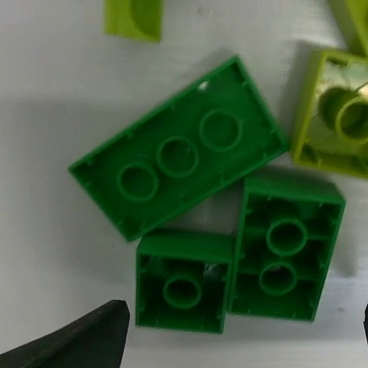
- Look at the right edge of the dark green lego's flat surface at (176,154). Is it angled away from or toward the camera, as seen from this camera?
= toward the camera
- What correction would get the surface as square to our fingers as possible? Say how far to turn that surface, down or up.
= turn it 22 degrees down
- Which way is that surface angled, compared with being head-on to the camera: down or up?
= down
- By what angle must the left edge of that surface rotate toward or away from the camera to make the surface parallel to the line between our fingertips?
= 0 degrees
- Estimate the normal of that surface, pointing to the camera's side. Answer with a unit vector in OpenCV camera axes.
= x=-0.15, y=0.31, z=-0.94
